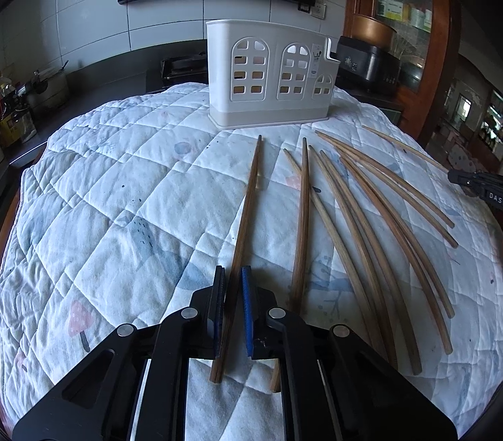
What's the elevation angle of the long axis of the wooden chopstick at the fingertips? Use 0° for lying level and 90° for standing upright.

0 degrees.

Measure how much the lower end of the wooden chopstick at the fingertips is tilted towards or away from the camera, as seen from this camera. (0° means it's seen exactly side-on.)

41 degrees towards the camera.

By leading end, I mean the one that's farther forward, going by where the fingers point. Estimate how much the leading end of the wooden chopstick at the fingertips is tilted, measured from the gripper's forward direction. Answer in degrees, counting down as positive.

-37

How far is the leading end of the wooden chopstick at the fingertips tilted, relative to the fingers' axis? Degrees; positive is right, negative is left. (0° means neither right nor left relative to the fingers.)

12

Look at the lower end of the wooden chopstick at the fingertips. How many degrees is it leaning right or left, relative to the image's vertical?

10 degrees left.

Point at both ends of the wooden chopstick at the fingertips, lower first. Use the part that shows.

[215, 382] and [258, 135]

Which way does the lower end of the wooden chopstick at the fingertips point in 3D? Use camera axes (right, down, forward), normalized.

x=-0.11, y=0.78, z=-0.62

